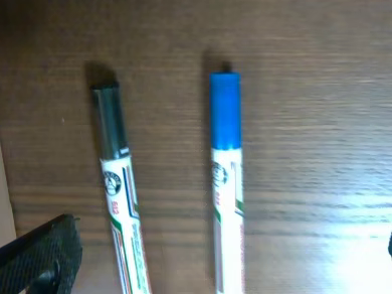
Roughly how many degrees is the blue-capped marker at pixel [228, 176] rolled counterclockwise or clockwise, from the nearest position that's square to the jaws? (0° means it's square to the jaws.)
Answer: 1 degree CCW
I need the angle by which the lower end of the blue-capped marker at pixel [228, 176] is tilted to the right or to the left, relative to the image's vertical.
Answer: 1 degree right
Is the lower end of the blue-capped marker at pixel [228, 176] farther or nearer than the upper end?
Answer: Farther
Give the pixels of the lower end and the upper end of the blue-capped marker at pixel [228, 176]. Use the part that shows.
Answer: [230, 293] and [225, 72]
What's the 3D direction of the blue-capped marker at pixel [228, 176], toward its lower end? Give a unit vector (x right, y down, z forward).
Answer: (0.05, 0.94, 0.33)
